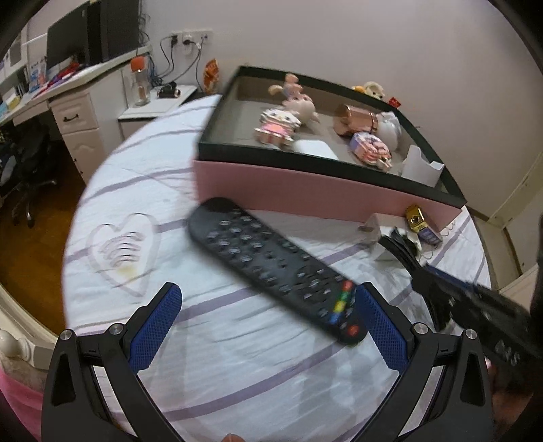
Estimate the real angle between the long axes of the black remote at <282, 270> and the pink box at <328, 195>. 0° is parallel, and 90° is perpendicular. 34 degrees
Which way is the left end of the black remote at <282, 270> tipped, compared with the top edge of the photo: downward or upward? up
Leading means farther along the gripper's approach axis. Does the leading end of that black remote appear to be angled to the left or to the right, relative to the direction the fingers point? left
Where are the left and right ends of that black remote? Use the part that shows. <196, 207> and <370, 329>
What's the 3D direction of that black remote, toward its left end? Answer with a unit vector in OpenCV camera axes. x=-0.81, y=-0.56, z=0.16
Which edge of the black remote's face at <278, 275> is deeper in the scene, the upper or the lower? upper
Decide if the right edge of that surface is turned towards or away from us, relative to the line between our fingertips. away
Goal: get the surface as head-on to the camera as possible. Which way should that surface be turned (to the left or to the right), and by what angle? turn it left by 15 degrees
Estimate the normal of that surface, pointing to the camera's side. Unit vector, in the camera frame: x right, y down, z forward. x=0.22, y=-0.55, z=-0.80
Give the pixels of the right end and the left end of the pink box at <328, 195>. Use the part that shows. <460, 215> and <191, 186>
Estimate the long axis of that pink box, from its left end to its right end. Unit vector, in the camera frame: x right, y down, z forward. x=0.99, y=0.06, z=0.09
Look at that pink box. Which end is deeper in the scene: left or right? right
